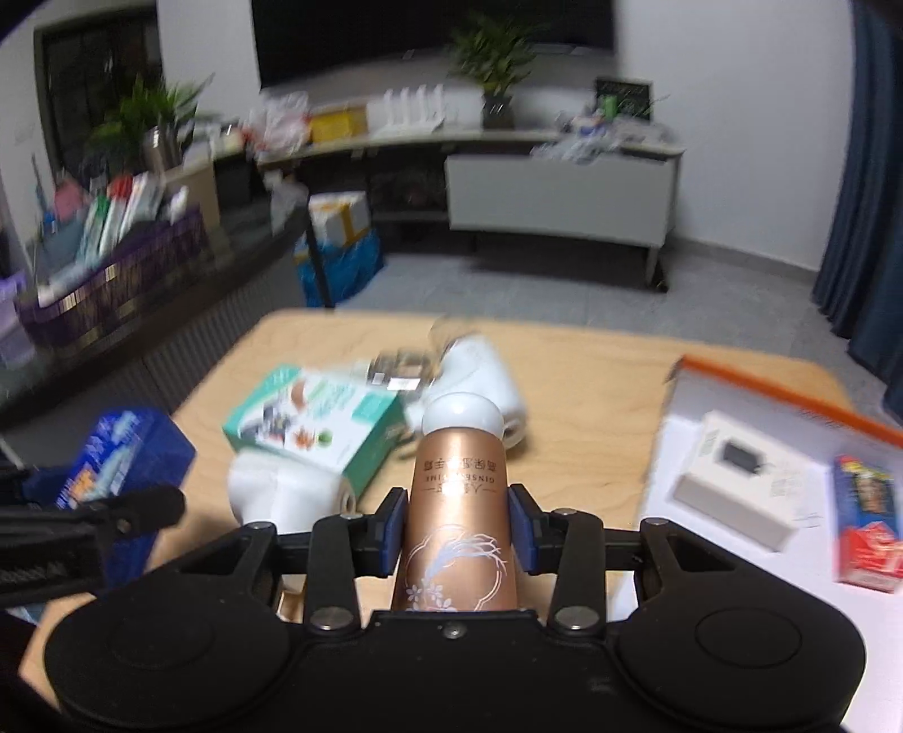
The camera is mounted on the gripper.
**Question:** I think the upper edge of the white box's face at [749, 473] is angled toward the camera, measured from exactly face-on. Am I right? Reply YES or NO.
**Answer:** NO

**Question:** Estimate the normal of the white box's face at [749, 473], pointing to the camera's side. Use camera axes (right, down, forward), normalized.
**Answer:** x=-0.12, y=-0.77, z=-0.63

